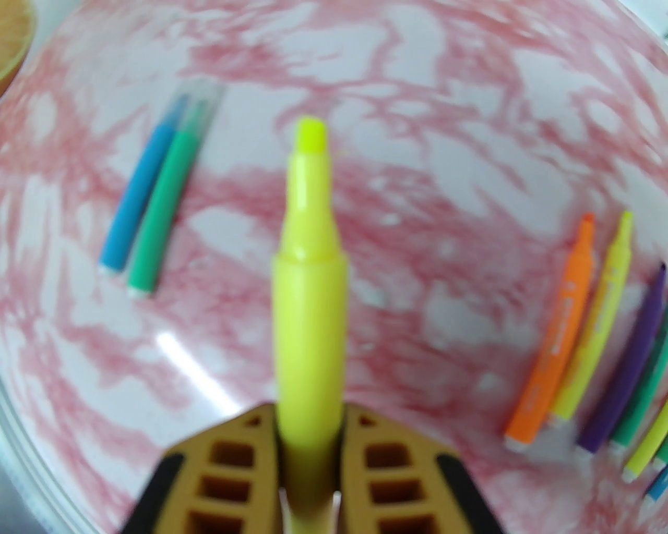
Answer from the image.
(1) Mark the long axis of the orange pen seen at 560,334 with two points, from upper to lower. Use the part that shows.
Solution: 588,213 and 511,449
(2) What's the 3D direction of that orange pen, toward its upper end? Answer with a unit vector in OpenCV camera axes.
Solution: x=0.39, y=-0.92, z=0.09
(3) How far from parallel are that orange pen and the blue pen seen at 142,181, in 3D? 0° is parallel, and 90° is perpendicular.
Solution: 5 degrees
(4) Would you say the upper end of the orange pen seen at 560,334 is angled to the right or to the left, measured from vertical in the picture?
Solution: right
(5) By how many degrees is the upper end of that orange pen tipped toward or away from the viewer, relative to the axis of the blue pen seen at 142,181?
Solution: 3 degrees away
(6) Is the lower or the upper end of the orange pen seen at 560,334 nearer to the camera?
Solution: lower
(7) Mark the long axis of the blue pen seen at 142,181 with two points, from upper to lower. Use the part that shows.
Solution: 184,93 and 110,274
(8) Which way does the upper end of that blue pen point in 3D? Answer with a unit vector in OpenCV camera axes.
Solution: x=0.31, y=-0.95, z=0.09
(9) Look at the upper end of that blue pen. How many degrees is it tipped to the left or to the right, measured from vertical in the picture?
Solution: 22 degrees right
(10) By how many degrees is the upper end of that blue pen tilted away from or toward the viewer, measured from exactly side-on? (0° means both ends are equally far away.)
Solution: 8 degrees away
